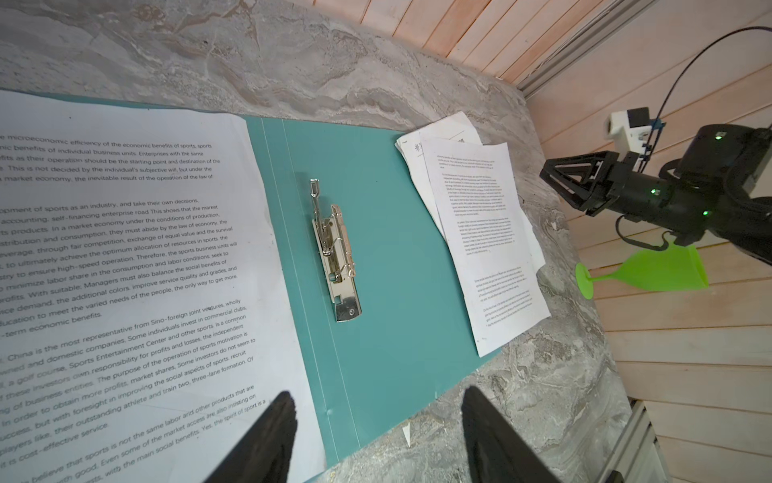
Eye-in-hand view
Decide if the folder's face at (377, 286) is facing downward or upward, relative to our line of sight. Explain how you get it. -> Normal (right, down, forward): (0.54, -0.28, -0.79)
Result: upward
